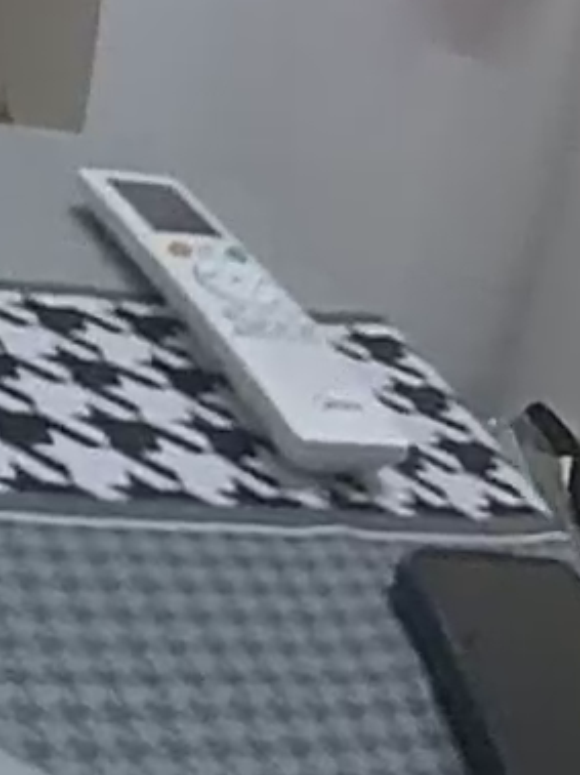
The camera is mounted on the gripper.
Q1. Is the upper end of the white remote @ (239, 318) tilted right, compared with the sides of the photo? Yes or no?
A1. No.

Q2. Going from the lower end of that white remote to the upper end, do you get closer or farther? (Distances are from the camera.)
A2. Farther.

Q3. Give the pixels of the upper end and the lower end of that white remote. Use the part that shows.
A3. (94, 156) and (372, 490)

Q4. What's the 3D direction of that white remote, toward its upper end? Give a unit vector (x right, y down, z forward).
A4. x=-0.47, y=-0.53, z=0.71

